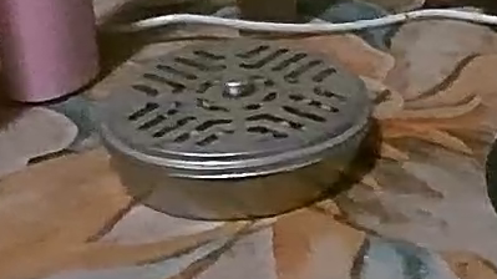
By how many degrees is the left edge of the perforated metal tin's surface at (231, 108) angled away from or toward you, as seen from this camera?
4 degrees away
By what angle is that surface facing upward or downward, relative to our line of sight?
59 degrees up
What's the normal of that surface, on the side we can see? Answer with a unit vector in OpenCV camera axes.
x=-0.02, y=-0.84, z=-0.54
